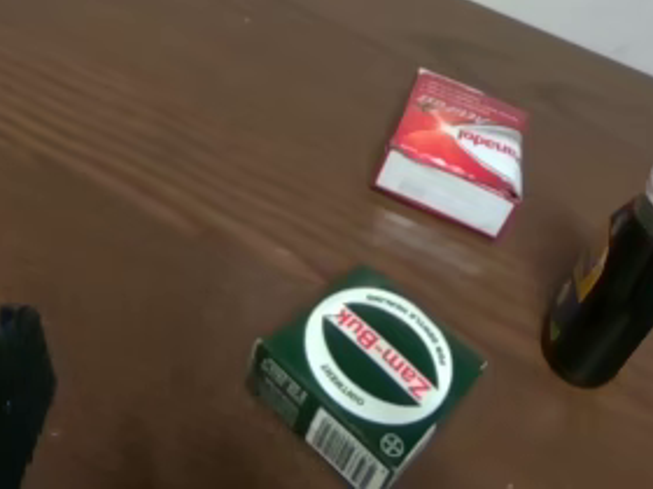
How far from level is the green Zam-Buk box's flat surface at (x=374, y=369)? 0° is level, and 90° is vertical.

1°

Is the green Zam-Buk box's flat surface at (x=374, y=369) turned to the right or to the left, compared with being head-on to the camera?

to the right

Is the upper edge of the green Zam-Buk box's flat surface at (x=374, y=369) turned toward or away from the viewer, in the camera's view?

away from the viewer

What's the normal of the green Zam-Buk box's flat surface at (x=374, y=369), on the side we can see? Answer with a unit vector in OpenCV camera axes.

(0.25, -0.66, -0.70)

